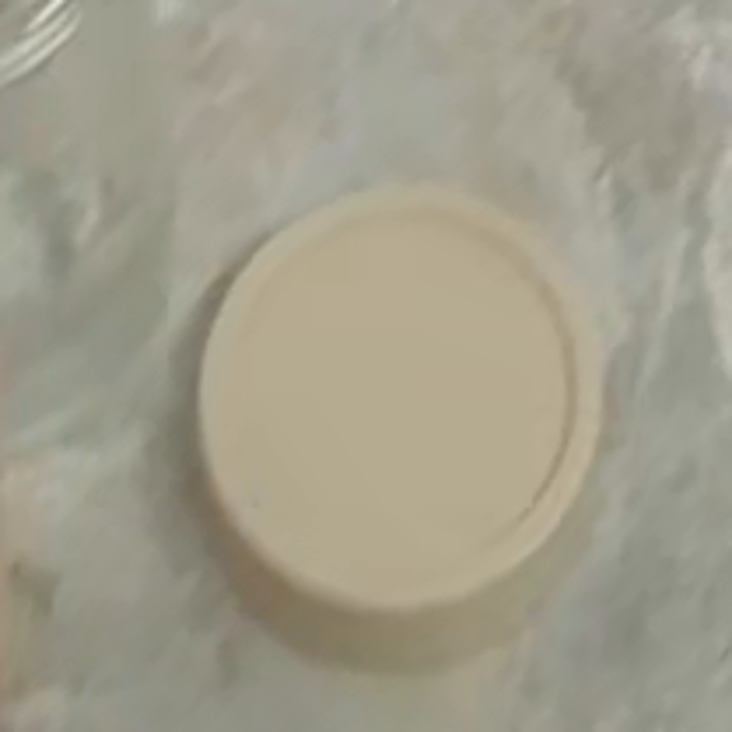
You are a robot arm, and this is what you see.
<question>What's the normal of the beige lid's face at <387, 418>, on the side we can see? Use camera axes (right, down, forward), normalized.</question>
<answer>(-0.04, -0.57, -0.82)</answer>
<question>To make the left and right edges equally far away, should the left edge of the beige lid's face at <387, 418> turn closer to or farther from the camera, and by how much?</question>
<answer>turn it closer to the camera by 2°</answer>
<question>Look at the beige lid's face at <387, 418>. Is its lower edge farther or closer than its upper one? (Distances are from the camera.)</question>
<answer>closer</answer>
